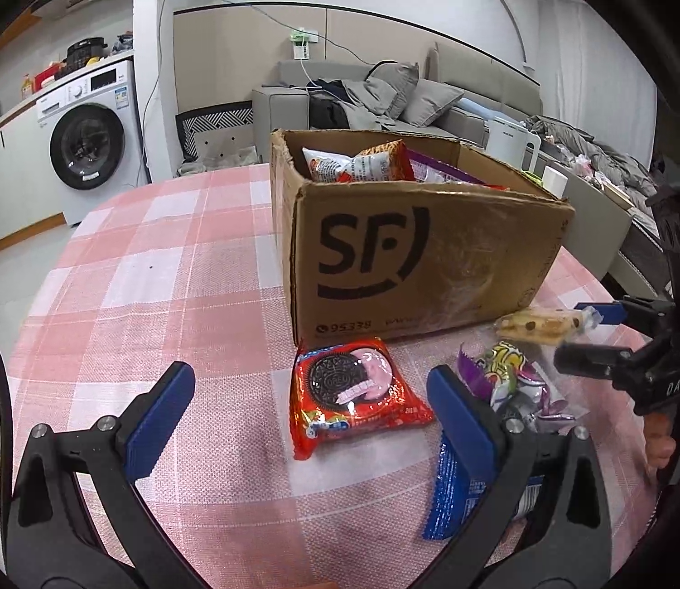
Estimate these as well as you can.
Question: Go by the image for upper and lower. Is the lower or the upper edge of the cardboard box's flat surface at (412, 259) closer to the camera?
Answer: upper

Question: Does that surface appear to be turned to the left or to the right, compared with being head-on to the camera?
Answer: right

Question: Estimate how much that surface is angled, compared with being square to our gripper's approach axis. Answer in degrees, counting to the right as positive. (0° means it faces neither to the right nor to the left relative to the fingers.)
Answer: 8

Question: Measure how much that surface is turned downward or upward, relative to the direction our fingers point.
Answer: down by 26°

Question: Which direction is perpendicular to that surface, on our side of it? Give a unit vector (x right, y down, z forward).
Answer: (0.21, 0.69, -0.70)

